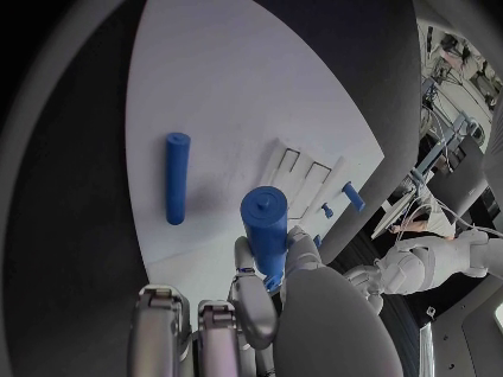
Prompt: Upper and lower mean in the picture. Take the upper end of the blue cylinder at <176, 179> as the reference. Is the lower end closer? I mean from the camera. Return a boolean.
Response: False

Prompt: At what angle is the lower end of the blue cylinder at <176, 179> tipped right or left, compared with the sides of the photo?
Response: 3 degrees left.

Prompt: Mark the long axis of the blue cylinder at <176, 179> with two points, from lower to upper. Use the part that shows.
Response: <175, 224> and <180, 133>

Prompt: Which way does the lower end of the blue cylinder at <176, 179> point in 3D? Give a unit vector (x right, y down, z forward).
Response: (-0.34, 0.81, 0.48)

